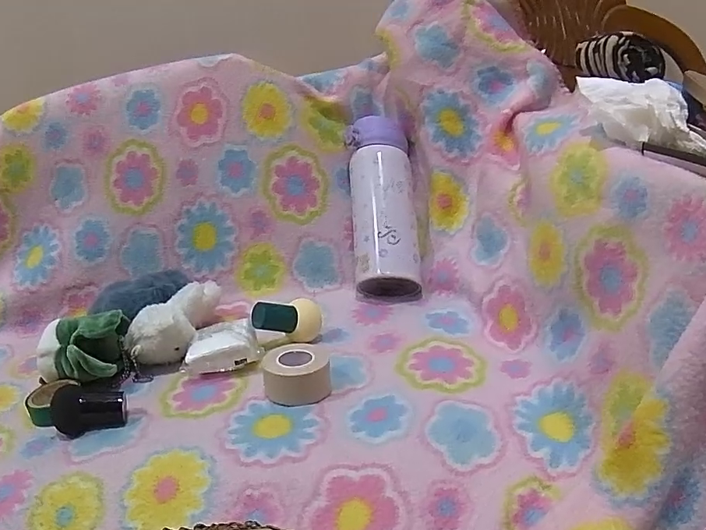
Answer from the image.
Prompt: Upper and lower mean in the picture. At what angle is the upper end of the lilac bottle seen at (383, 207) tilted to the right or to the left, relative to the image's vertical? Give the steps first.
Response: Ends: upper (370, 114); lower (392, 302)
Result: To the left by 7 degrees.

